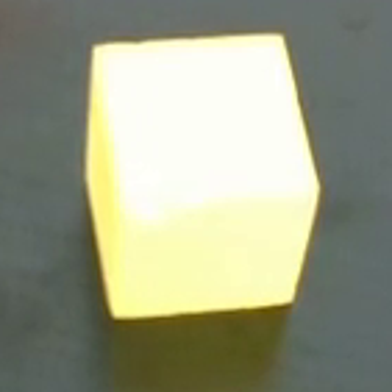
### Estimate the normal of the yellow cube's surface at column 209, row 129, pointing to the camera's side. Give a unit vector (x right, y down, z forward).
[0.12, -0.57, -0.82]

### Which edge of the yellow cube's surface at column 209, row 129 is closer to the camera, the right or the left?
the left edge

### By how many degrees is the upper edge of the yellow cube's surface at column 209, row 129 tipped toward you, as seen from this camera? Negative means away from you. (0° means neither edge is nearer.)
-37

